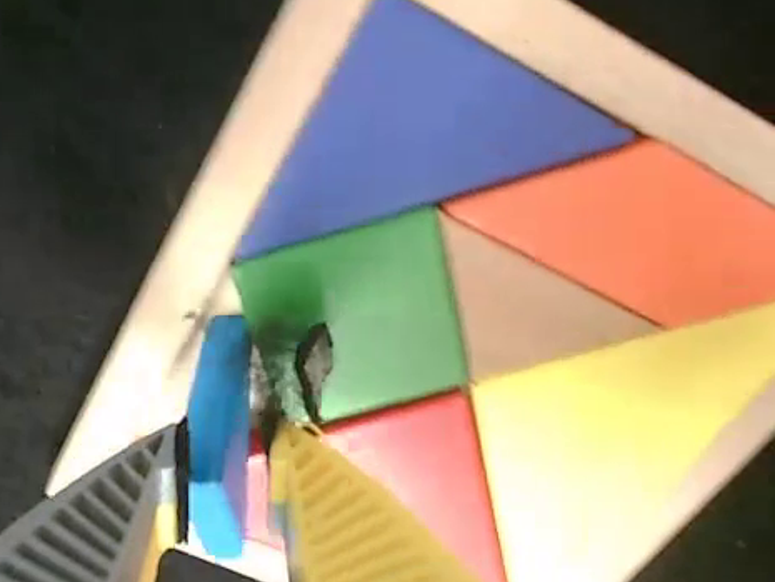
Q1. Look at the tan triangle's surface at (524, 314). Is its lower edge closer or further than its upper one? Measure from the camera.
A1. further

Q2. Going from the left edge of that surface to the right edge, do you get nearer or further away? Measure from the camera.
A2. further away

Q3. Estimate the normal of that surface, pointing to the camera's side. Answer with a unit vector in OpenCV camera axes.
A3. (0.20, 0.42, -0.88)

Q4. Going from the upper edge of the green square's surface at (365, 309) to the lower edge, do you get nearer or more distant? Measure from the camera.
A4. more distant

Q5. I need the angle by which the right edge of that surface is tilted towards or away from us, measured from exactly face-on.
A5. away by 11 deg

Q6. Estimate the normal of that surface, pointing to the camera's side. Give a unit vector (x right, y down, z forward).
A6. (0.19, 0.43, -0.88)

